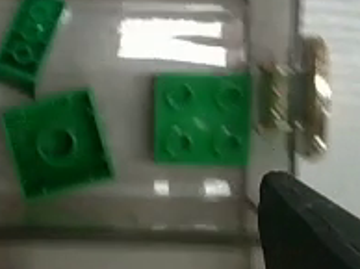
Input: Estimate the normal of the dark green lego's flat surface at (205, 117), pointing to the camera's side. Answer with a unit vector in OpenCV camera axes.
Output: (0.13, 0.07, -0.99)
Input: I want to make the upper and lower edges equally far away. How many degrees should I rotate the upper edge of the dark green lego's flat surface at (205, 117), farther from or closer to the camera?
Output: Turn it farther from the camera by 3°.
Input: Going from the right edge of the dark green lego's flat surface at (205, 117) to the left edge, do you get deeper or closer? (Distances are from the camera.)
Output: Closer.
